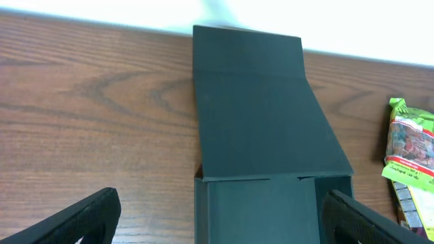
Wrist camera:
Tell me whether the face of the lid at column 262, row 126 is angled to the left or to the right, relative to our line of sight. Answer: To the right
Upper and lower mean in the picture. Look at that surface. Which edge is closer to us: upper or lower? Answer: The lower edge
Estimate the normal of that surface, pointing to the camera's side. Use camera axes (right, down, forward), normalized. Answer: [0.18, -0.62, -0.77]
